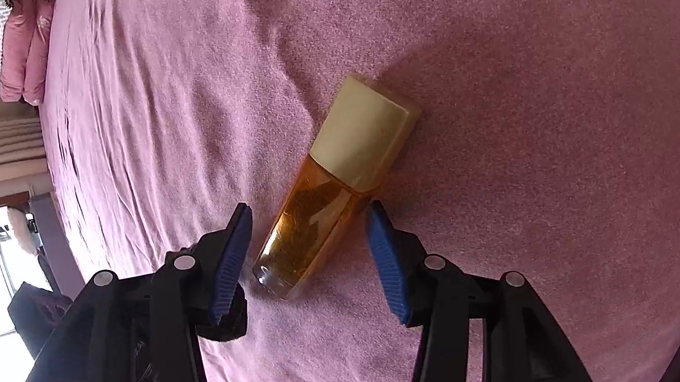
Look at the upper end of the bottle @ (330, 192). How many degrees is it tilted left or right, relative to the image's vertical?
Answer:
29° right.
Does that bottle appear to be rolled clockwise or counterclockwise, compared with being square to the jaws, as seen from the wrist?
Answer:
Clockwise.
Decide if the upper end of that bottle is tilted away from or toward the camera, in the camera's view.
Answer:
Toward.
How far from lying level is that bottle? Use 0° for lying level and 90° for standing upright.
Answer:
1°.
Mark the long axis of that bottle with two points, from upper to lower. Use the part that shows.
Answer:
(383, 87) and (271, 293)
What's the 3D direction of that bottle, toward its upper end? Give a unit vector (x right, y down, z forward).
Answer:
(0.42, -0.76, -0.50)
